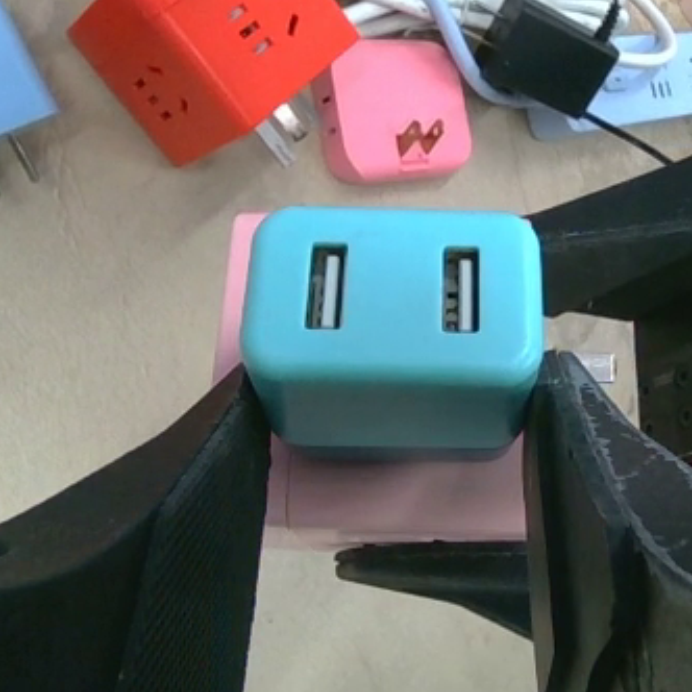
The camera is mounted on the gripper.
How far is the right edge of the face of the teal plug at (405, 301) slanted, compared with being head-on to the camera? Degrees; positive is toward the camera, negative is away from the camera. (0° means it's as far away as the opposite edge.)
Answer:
3
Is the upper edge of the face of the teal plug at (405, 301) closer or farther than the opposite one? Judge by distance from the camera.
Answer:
farther
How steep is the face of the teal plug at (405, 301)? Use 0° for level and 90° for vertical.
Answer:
41°
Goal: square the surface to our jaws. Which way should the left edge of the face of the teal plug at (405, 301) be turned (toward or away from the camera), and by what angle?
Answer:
turn it toward the camera by 1°
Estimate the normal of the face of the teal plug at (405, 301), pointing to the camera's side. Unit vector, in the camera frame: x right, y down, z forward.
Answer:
x=-0.12, y=-0.29, z=-0.95
